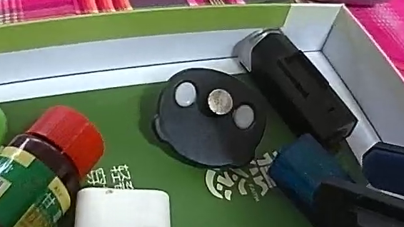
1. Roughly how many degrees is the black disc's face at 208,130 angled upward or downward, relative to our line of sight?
up by 7 degrees
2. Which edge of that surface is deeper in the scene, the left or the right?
right
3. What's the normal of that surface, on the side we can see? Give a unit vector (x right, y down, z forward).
x=0.18, y=-0.16, z=-0.97
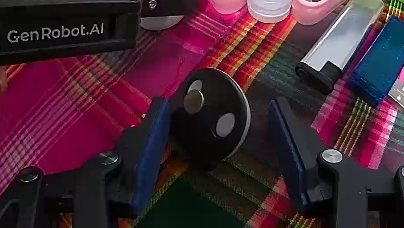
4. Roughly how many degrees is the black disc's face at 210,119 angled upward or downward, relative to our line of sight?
0 degrees
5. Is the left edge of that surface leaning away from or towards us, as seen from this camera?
away
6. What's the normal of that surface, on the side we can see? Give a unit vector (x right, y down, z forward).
x=-0.43, y=-0.02, z=-0.90
